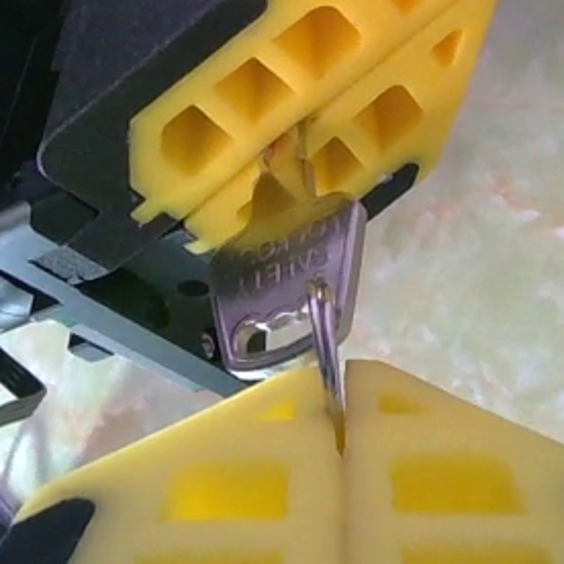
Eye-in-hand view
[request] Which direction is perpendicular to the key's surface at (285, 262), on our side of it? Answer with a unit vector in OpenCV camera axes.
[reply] x=-0.67, y=-0.51, z=-0.53
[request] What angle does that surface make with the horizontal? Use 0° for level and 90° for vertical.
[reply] 26°
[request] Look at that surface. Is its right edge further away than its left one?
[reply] no
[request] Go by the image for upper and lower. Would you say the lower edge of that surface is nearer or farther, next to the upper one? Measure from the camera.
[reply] nearer
